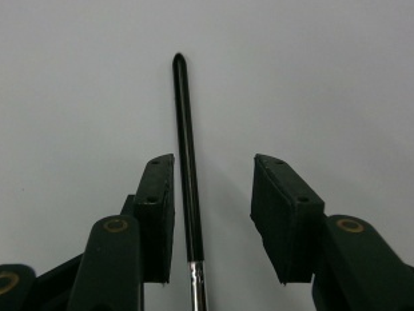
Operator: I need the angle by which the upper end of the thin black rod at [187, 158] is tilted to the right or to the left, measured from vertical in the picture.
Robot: left by 5°
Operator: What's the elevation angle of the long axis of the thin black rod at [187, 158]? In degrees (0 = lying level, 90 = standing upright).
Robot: 0°
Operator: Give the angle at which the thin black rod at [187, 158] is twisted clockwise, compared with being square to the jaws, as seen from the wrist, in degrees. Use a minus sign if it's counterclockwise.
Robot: -6
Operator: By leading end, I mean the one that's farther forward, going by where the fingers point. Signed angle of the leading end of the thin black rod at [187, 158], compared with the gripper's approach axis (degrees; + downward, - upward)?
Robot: -59
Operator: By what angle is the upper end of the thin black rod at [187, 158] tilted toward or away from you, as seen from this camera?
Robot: away by 16°
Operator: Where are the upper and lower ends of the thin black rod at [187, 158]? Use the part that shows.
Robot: [178, 54] and [195, 261]
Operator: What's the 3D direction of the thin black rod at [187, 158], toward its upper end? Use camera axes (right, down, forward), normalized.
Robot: x=-0.10, y=-0.96, z=0.25
